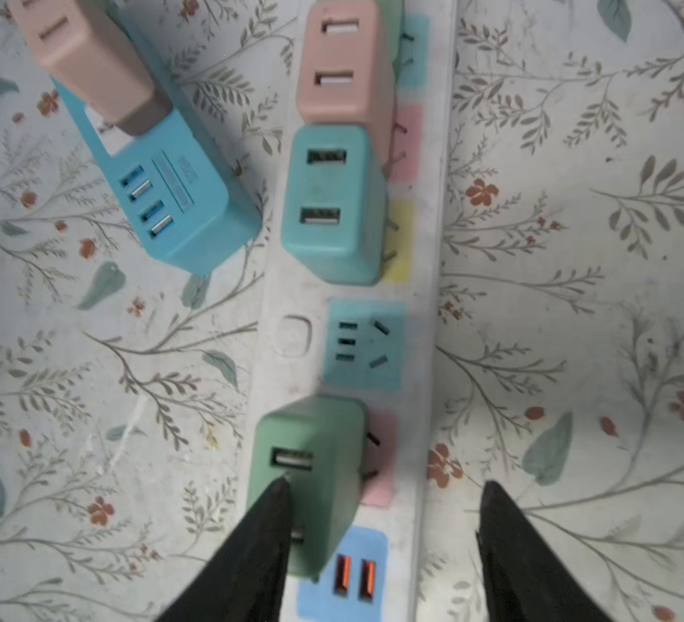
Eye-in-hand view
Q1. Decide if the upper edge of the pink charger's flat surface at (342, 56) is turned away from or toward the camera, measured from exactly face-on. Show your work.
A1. Normal (right, down, forward): [-0.26, -0.14, -0.96]
Result: away

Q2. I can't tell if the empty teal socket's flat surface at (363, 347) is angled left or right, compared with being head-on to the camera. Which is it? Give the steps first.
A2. Normal (right, down, forward): [-0.27, -0.11, -0.96]
Result: left

